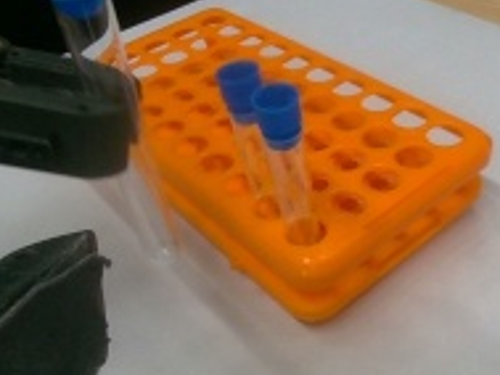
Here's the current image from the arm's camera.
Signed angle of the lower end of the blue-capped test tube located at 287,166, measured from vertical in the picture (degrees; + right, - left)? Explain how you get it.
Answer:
Ends: lower 303,245; upper 271,84
Result: 11
